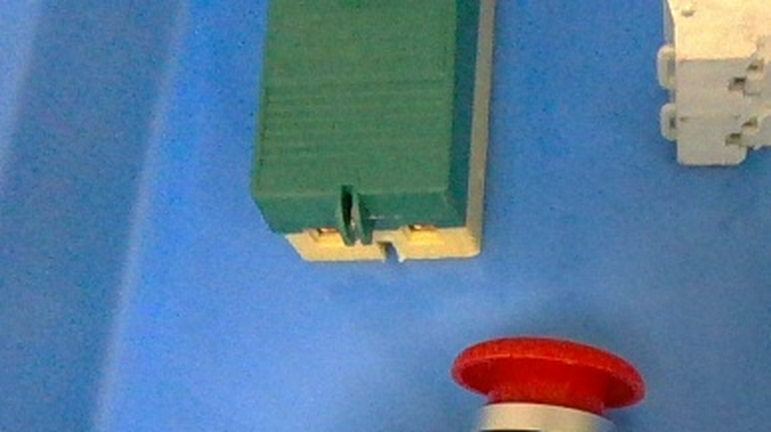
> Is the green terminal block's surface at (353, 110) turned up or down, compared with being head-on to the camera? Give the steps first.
Normal (right, down, forward): [-0.33, -0.46, -0.82]
Result: Up
